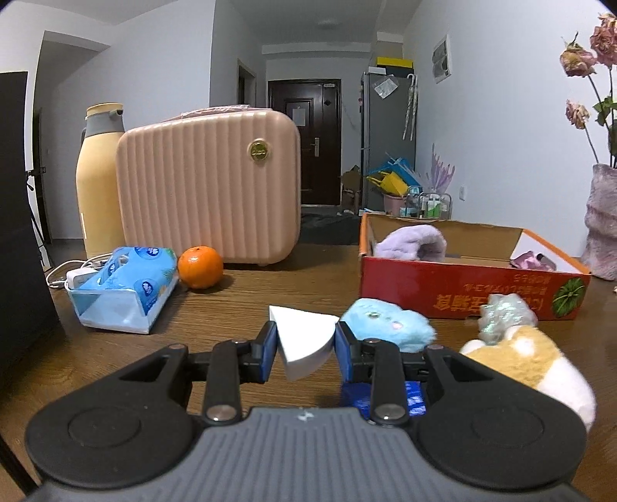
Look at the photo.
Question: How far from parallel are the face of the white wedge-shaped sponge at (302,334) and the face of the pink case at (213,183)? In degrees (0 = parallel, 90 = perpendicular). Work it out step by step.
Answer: Normal (right, down, forward): x=0.06, y=-0.87, z=-0.49
Other normal: x=-0.04, y=0.33, z=-0.94
Result: 80 deg

